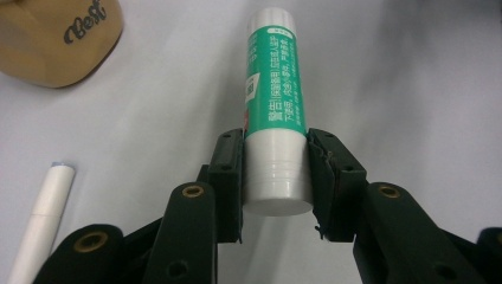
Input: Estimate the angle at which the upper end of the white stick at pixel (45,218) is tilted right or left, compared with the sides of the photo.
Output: 19 degrees right
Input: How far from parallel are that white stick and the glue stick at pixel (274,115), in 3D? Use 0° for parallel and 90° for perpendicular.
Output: 9 degrees
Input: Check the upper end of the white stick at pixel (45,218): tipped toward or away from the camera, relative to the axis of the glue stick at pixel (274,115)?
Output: Toward the camera
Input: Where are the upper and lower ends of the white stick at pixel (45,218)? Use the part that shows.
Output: (63,163) and (22,283)
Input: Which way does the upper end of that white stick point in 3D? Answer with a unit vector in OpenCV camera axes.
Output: [0.08, -0.94, 0.34]
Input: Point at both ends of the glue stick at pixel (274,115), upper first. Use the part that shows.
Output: (270,8) and (278,215)
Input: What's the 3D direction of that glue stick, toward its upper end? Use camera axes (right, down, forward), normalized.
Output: [0.01, -0.89, 0.46]
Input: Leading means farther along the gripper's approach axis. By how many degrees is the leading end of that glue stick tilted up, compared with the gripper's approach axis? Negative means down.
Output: 45
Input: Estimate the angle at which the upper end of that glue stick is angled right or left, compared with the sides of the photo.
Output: 2 degrees left
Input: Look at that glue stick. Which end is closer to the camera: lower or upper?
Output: The lower end
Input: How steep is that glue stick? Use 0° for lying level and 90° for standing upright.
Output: 6 degrees
